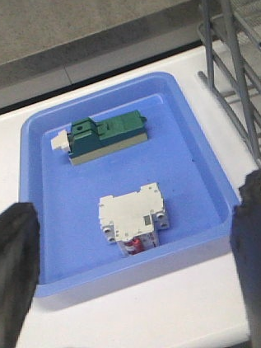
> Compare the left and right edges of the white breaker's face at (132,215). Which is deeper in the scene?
Left
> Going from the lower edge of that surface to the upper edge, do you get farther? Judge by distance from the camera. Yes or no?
Yes
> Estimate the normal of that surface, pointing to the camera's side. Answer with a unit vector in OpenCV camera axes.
(-0.25, -0.63, -0.73)
